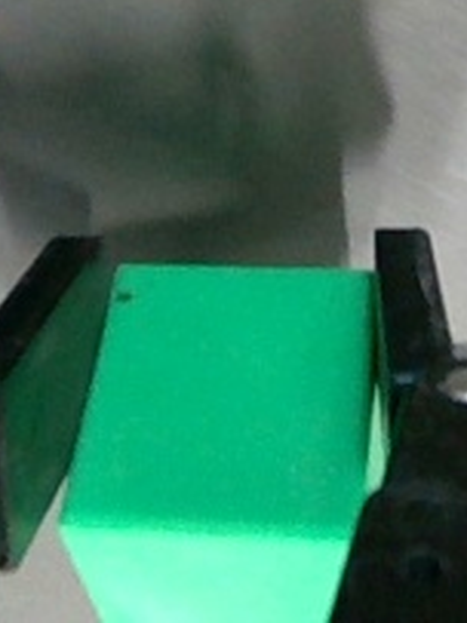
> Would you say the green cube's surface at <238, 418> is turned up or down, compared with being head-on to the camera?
Up.
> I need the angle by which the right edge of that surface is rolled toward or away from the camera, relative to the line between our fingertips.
4 deg away from the camera.
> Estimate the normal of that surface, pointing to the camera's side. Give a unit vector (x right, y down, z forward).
[0.01, -0.49, -0.87]
